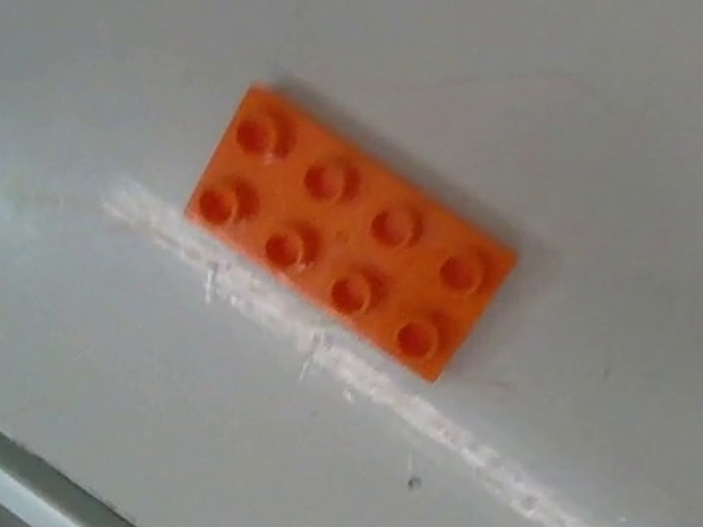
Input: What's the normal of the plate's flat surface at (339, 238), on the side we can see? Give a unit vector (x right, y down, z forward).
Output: (-0.29, 0.09, -0.95)
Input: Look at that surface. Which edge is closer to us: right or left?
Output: Right
